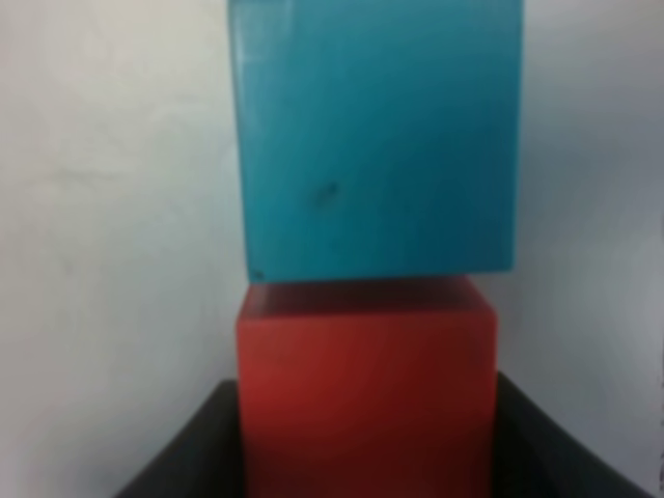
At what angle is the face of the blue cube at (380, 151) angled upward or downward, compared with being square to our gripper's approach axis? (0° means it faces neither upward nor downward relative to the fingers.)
upward by 10 deg
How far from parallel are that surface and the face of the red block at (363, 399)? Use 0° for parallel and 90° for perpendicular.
1 deg
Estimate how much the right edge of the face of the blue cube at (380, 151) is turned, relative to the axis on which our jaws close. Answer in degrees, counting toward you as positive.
-3
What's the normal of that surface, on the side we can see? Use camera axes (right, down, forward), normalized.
[0.06, 0.22, -0.97]
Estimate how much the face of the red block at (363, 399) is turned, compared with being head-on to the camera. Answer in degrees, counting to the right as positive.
5
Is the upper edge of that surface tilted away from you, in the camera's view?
no
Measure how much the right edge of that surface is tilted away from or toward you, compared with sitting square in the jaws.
away from me by 2 deg
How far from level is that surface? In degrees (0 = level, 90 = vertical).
3 deg
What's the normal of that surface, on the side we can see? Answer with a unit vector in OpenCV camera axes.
[0.03, 0.22, -0.98]
